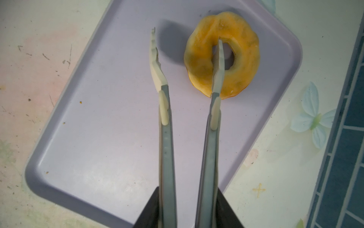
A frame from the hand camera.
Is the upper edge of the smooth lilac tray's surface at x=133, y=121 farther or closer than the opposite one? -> Closer.
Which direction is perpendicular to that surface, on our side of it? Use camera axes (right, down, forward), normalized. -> x=0.10, y=0.09, z=-0.99
